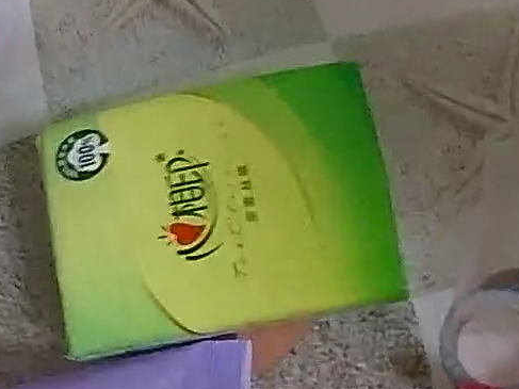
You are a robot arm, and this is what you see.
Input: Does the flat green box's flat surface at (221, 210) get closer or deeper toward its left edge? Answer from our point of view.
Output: deeper
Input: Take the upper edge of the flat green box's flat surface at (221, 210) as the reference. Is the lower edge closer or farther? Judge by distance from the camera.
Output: closer
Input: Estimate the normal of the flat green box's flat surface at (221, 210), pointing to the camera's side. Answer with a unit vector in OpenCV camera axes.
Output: x=-0.09, y=-0.26, z=-0.96
